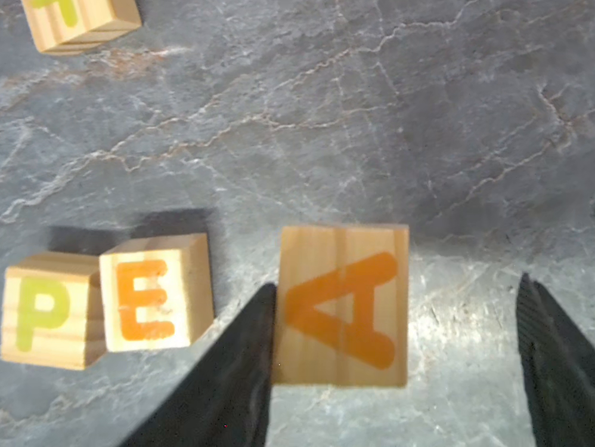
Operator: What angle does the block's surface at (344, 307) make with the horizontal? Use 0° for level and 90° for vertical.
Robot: 12°
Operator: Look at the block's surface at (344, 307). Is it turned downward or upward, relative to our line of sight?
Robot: down
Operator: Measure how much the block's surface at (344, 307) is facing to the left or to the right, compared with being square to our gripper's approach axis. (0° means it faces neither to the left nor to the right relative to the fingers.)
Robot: left by 1°
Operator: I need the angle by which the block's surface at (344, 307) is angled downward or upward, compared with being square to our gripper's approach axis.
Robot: up by 39°
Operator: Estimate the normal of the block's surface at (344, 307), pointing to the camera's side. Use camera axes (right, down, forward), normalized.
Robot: x=-0.24, y=0.09, z=-0.97
